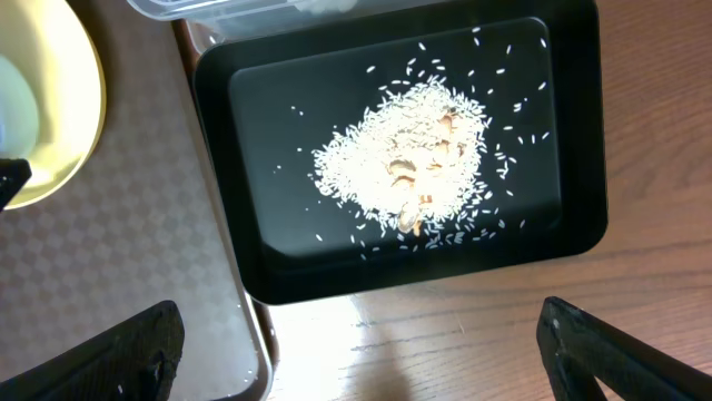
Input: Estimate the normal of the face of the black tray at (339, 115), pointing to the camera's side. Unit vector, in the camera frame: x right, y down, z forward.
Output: x=0.02, y=0.19, z=-0.98
